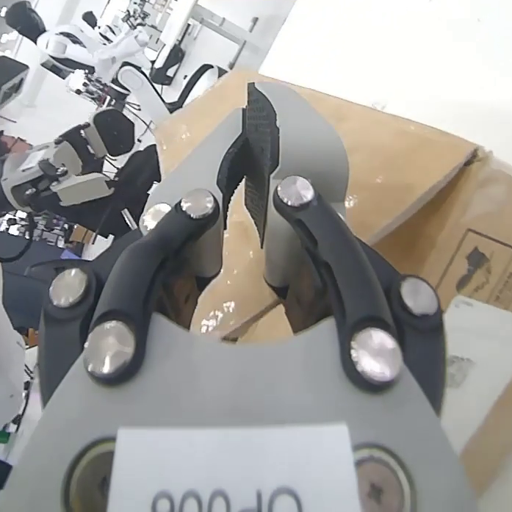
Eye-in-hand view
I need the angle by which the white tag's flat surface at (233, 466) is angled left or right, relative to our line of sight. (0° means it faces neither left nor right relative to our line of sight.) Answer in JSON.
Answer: {"direction": "none", "degrees": 0}
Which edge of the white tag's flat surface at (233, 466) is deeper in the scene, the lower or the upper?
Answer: Upper
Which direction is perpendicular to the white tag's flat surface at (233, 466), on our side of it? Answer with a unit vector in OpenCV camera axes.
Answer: (0.03, -0.57, -0.82)
